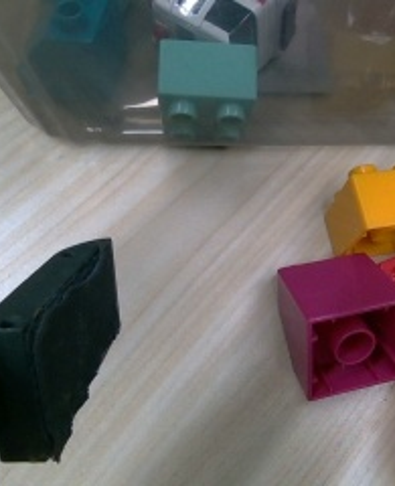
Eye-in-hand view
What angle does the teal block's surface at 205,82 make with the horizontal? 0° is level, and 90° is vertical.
86°
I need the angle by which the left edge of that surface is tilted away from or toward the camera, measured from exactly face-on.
0°
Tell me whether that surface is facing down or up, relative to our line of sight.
down
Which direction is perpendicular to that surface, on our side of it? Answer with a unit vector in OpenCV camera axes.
x=0.00, y=0.96, z=-0.29
